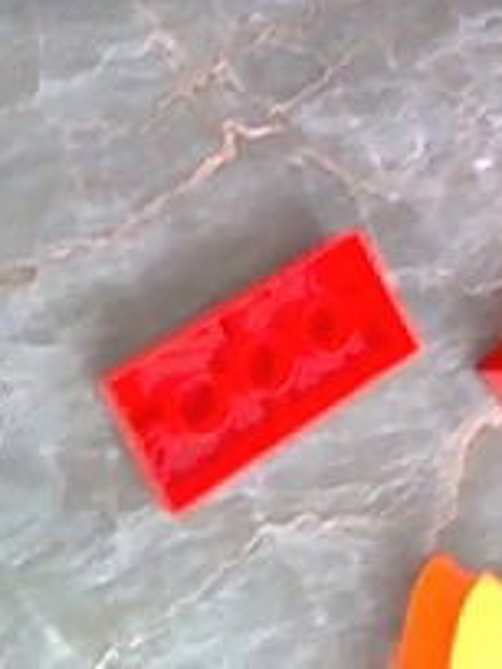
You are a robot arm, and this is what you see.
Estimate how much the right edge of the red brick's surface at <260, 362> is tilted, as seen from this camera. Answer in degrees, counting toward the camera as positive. -14
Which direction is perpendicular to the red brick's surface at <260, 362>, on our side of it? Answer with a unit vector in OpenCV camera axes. x=0.24, y=0.01, z=-0.97
